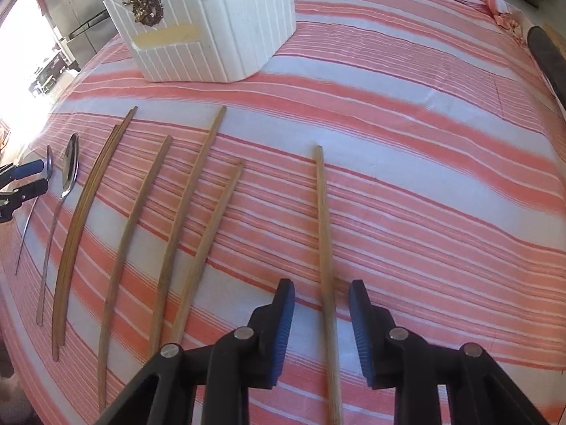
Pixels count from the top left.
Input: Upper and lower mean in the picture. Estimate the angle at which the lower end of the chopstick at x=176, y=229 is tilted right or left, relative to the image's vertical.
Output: Left by 16 degrees
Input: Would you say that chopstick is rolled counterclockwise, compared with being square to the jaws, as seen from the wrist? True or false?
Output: False
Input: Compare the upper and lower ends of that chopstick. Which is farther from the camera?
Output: Upper
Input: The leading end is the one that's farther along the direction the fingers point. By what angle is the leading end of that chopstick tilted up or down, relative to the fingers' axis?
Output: Up by 55 degrees
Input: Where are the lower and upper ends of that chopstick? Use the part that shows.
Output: x=153, y=359 and x=225, y=106
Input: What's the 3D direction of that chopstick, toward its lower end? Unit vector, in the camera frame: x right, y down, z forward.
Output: x=-0.19, y=0.92, z=-0.34
